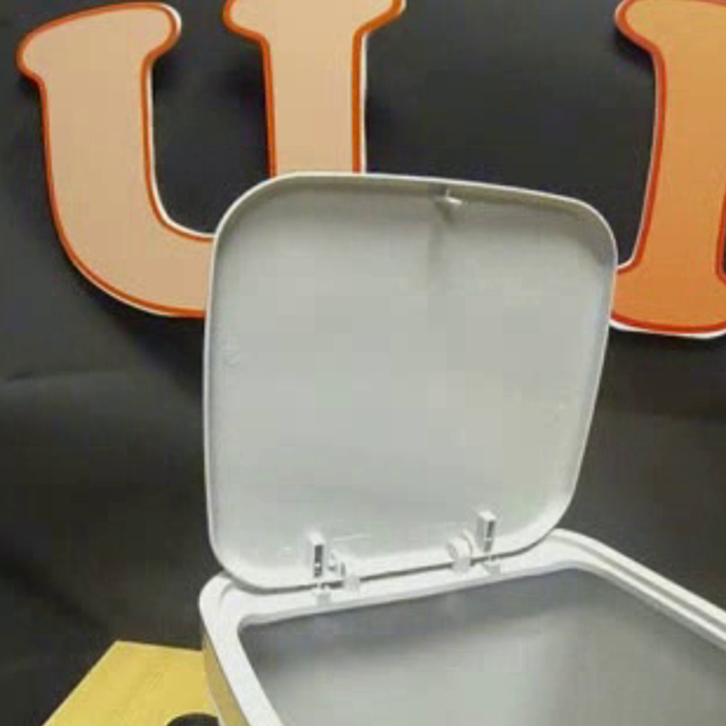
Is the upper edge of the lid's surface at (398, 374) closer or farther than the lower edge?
closer

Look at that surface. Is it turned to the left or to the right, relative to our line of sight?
to the right

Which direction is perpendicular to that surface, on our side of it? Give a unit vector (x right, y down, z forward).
x=0.41, y=0.24, z=-0.88

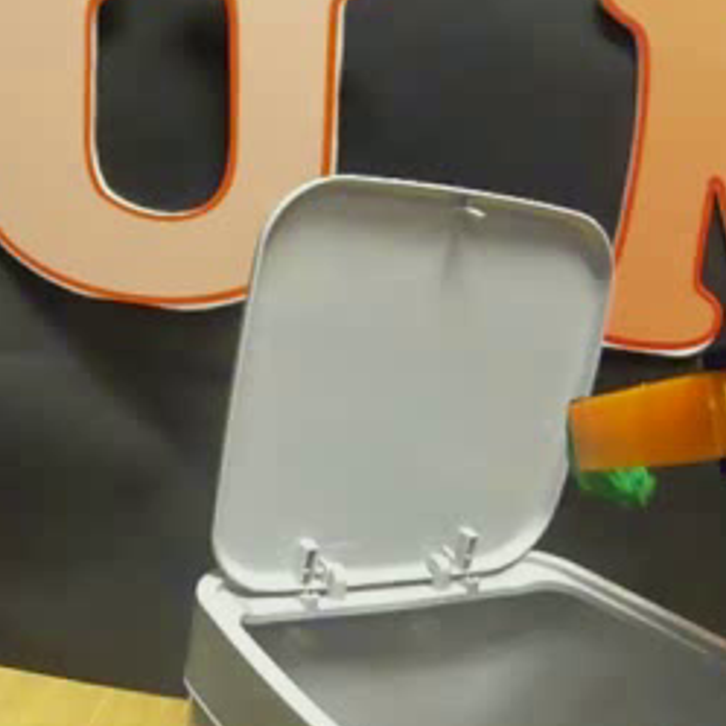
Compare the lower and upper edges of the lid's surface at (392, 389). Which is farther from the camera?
the lower edge

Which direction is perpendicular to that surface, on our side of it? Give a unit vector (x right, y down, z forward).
x=0.52, y=0.26, z=-0.81

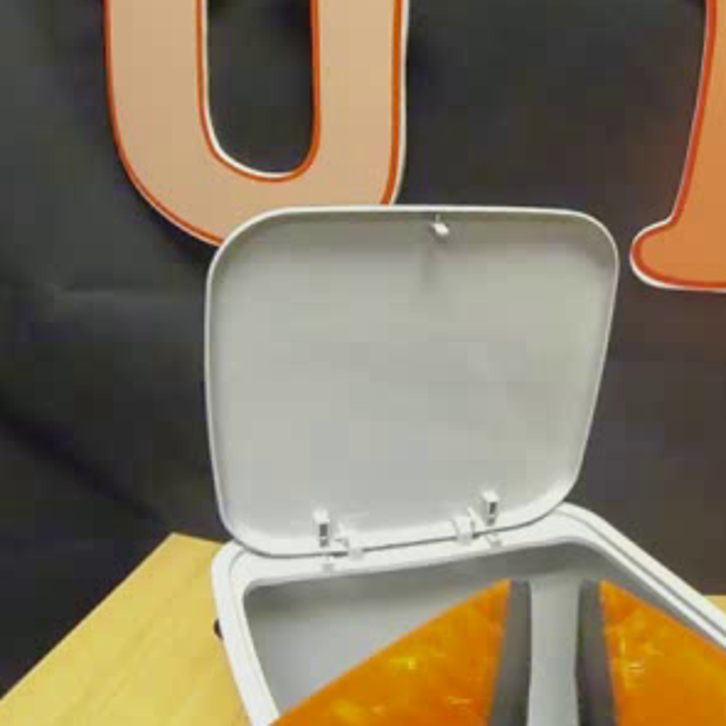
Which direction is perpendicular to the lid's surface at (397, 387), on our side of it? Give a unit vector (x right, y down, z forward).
x=0.29, y=0.44, z=-0.85

